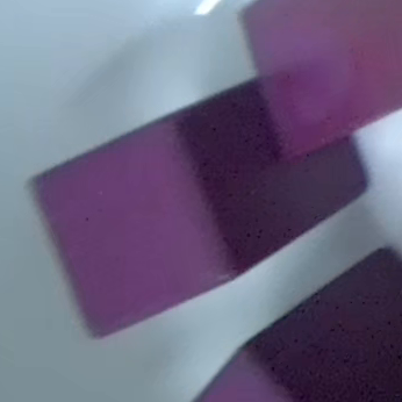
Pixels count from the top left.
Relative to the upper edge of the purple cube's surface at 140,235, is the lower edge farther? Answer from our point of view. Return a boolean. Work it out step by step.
Normal (right, down, forward): [-0.71, 0.34, -0.62]
Result: True

